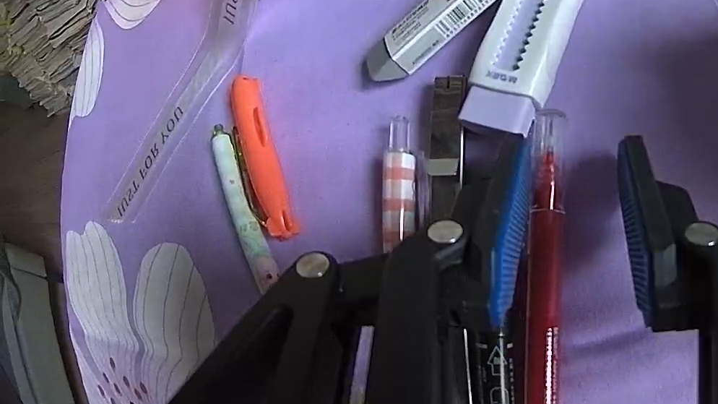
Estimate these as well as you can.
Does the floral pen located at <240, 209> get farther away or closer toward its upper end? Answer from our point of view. farther away
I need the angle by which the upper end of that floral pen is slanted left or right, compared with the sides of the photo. 19° left
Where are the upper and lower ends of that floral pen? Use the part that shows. <216, 127> and <272, 289>
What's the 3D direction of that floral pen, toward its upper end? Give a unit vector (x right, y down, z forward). (-0.42, -0.82, 0.37)
